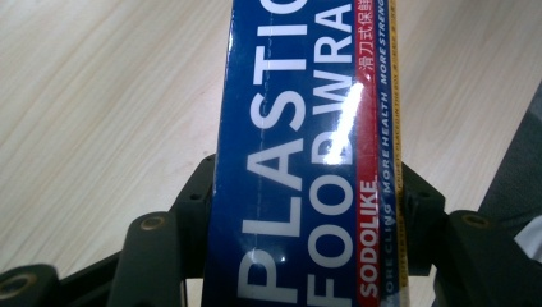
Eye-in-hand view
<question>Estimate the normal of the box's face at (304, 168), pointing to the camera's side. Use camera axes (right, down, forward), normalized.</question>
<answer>(-0.12, -0.21, -0.97)</answer>
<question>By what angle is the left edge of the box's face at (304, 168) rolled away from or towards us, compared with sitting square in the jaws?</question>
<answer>away from us by 7°</answer>
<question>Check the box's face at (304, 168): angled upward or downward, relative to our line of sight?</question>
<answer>upward</answer>
